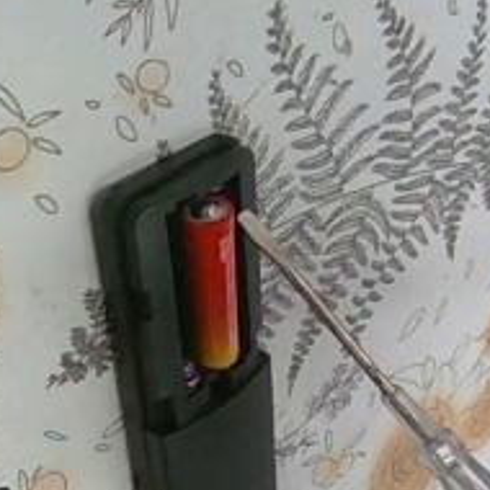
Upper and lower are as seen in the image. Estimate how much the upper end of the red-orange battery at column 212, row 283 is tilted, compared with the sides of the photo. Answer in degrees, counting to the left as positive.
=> 4
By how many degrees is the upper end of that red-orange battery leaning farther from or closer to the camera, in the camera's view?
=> closer to the camera by 34 degrees
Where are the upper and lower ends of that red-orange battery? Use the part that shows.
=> column 207, row 194 and column 218, row 370
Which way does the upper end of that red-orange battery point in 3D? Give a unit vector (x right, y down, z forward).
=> (-0.04, -0.85, -0.53)
